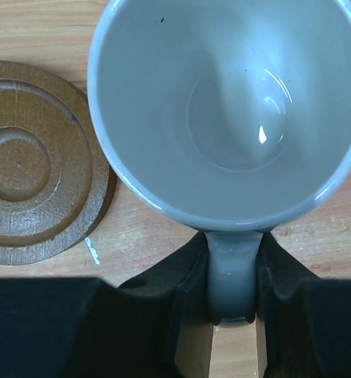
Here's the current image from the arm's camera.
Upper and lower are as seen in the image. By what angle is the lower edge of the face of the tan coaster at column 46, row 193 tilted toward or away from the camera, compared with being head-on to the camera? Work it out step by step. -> Normal (right, down, forward): (-0.25, 0.04, -0.97)
Result: away by 4°
